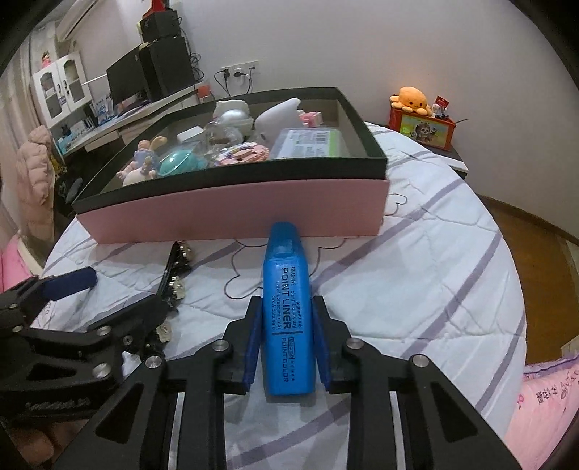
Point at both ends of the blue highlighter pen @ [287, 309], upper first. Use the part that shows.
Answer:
[281, 222] and [293, 394]
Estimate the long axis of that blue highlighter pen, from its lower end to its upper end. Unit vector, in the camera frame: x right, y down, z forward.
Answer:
x=-0.07, y=-0.78, z=0.62
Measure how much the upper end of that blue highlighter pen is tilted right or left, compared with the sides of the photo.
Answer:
Left by 4°.
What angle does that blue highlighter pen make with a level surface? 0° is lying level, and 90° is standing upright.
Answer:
5°.
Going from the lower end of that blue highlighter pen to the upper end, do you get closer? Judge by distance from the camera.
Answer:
No.
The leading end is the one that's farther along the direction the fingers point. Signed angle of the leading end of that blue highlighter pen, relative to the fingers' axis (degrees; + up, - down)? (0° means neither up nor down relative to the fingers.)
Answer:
40
